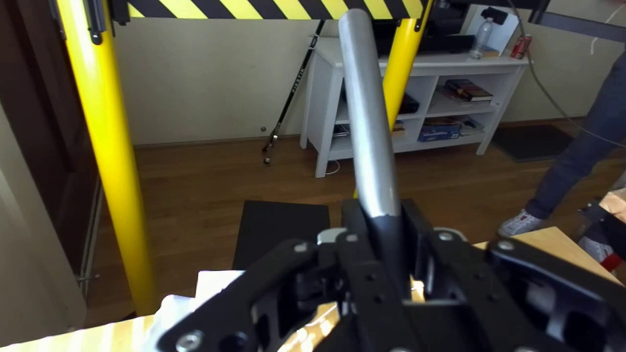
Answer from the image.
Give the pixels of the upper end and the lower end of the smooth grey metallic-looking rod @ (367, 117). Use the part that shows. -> (353, 9) and (381, 217)
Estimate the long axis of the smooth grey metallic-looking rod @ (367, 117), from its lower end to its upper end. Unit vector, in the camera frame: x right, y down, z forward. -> x=-0.08, y=-0.96, z=0.28
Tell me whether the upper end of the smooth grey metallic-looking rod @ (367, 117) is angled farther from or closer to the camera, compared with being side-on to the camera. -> farther from the camera
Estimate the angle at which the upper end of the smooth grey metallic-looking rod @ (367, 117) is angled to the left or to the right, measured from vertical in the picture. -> to the left by 8 degrees
